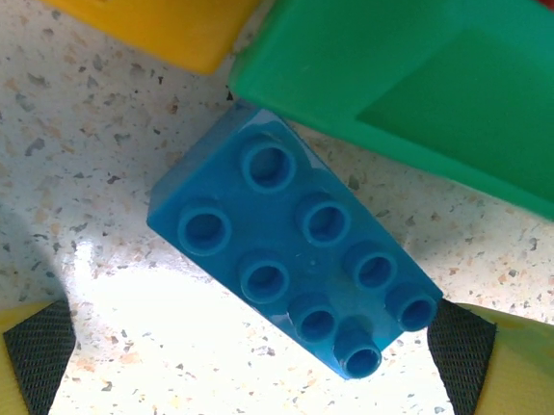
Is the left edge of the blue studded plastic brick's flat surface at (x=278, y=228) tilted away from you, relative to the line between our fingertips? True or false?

false

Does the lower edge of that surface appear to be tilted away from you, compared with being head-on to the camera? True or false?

true

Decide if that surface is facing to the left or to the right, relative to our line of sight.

to the right

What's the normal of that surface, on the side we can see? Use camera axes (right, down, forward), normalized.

[0.26, 0.40, -0.88]

